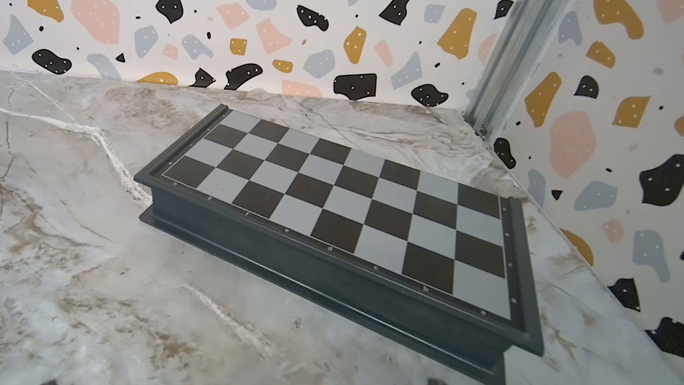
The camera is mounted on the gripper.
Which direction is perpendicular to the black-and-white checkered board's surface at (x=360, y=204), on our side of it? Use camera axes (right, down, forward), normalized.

x=0.23, y=-0.77, z=-0.59

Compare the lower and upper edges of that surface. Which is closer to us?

Lower

